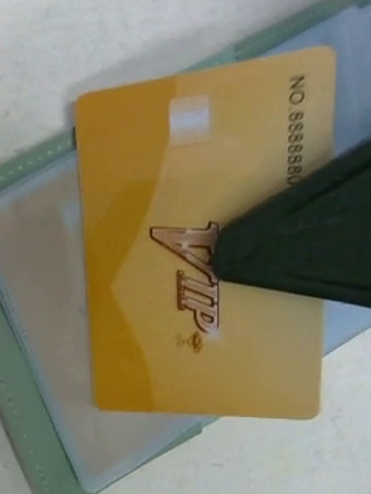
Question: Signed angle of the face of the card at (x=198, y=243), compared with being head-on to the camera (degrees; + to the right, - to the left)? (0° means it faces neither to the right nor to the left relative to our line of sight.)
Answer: -7

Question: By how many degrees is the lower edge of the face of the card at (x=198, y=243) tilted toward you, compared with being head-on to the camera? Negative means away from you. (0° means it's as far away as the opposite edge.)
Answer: -9

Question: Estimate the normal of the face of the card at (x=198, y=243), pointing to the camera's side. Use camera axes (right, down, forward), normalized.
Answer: x=-0.14, y=0.16, z=-0.98

